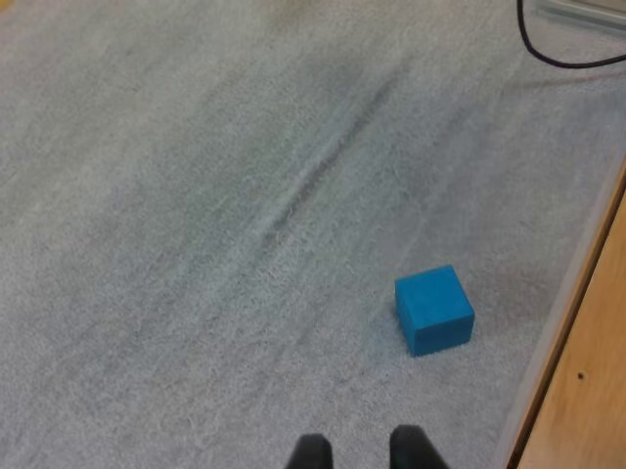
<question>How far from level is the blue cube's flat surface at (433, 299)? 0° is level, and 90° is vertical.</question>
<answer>3 degrees</answer>
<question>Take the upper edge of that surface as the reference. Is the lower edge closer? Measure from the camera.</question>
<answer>yes</answer>
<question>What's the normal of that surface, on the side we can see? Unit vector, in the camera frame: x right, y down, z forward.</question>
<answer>[-0.18, -0.60, -0.78]</answer>
